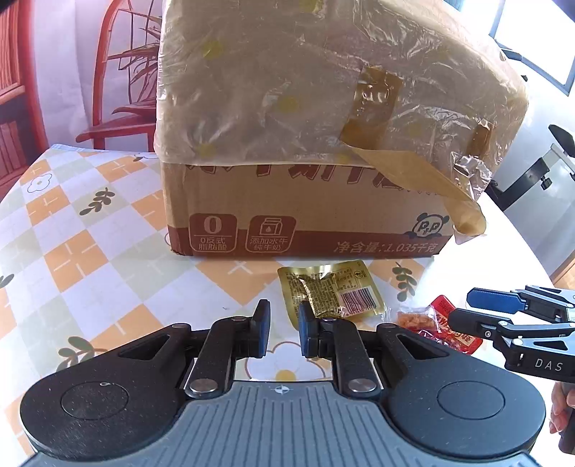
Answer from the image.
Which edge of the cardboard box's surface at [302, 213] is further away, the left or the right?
the right edge

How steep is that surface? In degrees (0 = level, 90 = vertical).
89 degrees

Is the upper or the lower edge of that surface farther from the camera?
the lower edge

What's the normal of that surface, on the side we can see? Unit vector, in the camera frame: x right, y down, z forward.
x=0.17, y=0.71, z=-0.68

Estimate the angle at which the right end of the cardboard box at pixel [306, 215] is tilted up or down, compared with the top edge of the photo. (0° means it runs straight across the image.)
3 degrees down

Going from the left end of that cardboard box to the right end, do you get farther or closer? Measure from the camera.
farther

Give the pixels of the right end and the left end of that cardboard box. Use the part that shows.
[453, 225] and [158, 211]

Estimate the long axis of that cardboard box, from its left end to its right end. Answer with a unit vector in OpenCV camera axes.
x=0.96, y=0.02, z=0.27

